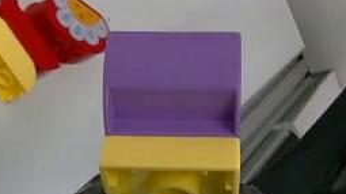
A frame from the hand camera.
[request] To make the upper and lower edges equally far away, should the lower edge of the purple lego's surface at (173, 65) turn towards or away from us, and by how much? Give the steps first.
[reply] Normal (right, down, forward): (-0.04, -0.25, -0.97)
Result: Turn it away from us by 18 deg.
